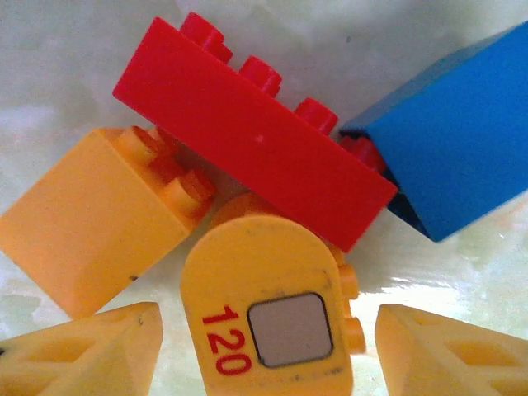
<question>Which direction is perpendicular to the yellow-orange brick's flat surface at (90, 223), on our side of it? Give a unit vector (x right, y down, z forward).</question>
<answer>[-0.02, 0.22, -0.98]</answer>
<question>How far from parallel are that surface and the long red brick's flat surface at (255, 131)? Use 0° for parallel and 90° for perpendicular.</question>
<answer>2 degrees.</answer>
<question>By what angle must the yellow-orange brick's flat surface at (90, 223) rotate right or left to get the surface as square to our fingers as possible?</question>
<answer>0 degrees.</answer>
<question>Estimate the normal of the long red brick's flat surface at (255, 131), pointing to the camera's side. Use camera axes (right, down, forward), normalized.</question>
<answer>[-0.05, 0.23, -0.97]</answer>
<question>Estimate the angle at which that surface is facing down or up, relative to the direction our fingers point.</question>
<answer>16 degrees up.</answer>
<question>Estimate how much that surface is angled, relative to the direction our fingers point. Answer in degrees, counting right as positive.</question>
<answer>-2</answer>
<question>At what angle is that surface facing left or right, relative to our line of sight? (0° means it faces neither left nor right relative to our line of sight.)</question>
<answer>4 degrees left.</answer>
